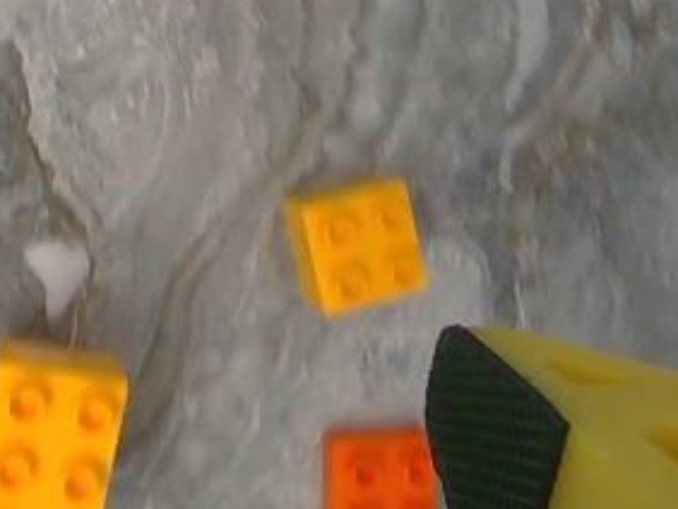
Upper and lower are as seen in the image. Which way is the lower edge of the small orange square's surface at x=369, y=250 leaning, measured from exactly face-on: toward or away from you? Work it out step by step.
Normal (right, down, forward): [0.35, 0.15, -0.92]
Result: Away
